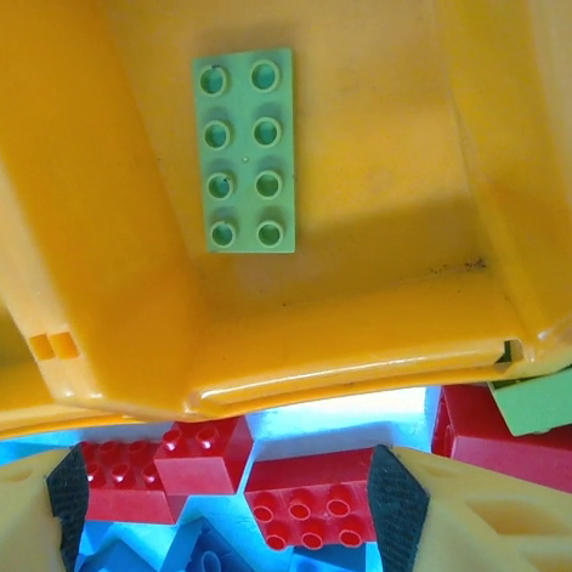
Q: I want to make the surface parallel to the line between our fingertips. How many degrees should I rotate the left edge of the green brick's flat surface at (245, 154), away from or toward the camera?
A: Turn it 12 degrees toward the camera
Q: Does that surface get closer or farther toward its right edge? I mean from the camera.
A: Closer
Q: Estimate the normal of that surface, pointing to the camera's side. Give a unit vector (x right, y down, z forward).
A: (-0.09, 0.34, -0.94)
